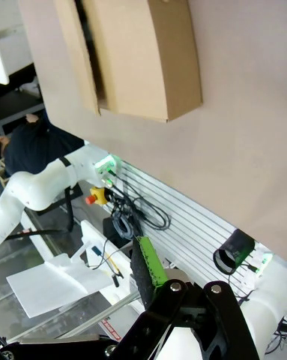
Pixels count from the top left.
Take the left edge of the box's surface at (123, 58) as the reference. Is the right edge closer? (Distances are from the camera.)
Yes

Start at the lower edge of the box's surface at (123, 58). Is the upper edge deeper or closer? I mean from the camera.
Closer

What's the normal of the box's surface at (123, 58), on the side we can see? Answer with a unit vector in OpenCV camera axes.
(-0.71, 0.42, -0.57)

